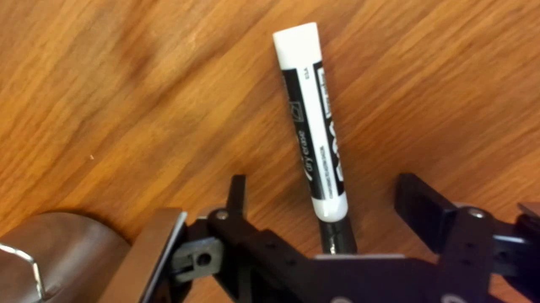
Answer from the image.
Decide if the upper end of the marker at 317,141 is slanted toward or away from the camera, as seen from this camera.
toward the camera
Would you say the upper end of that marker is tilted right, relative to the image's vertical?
no
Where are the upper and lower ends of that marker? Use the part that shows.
291,27 and 342,254
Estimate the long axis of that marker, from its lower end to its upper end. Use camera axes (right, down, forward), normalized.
(-0.26, -0.92, -0.30)
